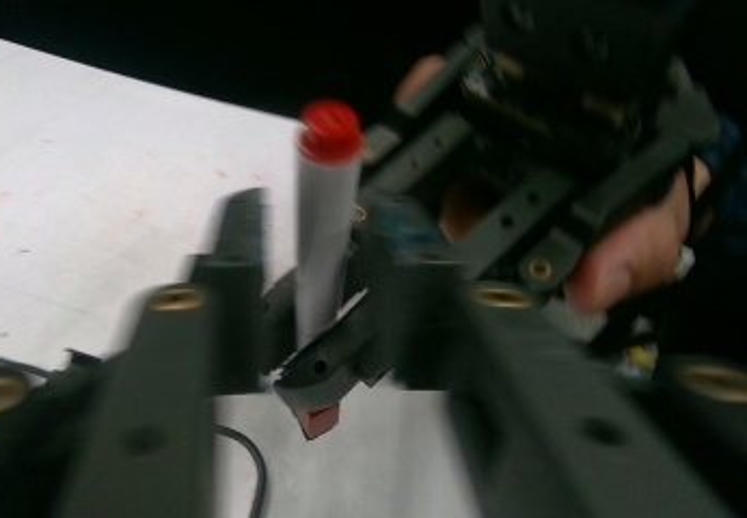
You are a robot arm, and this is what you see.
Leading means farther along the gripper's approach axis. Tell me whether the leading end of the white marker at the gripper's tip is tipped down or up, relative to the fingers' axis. Down
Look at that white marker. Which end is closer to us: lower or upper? Upper
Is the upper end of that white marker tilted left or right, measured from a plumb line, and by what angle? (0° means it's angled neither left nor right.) Left by 10 degrees
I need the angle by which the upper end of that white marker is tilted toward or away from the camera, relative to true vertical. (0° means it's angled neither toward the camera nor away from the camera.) Away by 4 degrees
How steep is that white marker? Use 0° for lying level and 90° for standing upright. 79 degrees
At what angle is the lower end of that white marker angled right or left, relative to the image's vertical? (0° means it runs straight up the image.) Left by 5 degrees
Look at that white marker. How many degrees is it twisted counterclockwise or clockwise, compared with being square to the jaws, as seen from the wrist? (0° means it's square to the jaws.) Clockwise by 2 degrees
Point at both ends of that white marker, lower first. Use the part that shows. (314, 348) and (333, 100)
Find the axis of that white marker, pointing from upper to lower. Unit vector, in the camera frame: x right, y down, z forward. [-0.13, 0.83, 0.54]
